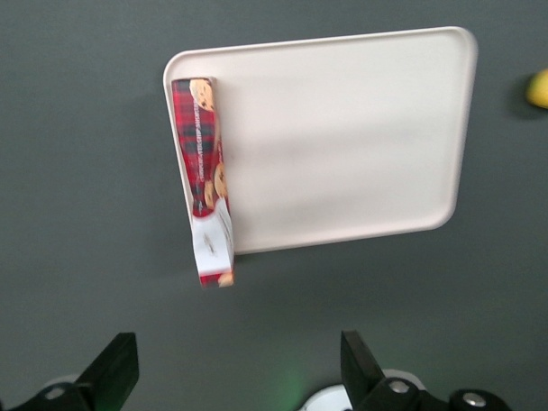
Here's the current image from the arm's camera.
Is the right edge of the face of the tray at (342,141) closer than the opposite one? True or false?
false
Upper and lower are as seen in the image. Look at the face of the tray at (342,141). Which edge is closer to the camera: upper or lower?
the upper edge
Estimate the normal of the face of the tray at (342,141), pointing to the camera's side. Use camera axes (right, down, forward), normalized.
(0.13, 0.35, -0.93)
